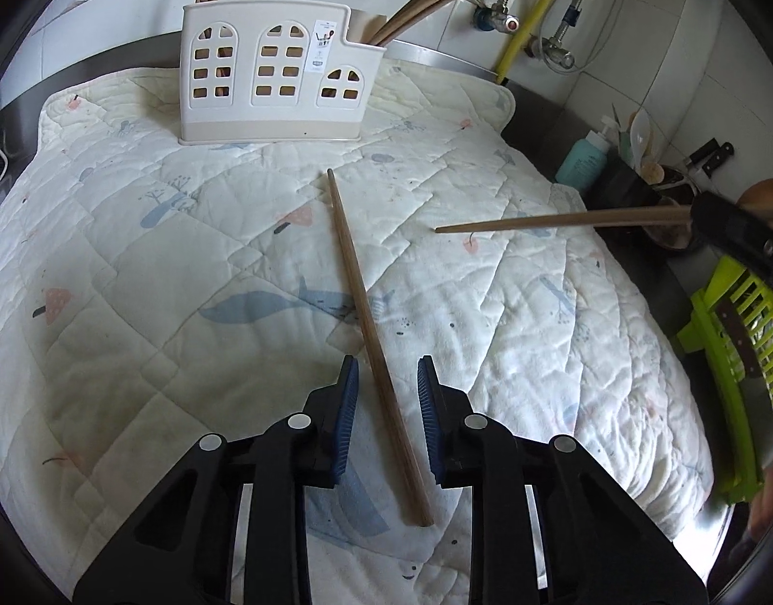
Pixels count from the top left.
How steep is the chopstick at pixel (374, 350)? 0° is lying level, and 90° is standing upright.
0°.

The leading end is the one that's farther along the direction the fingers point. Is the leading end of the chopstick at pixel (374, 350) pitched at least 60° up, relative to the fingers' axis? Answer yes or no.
No.

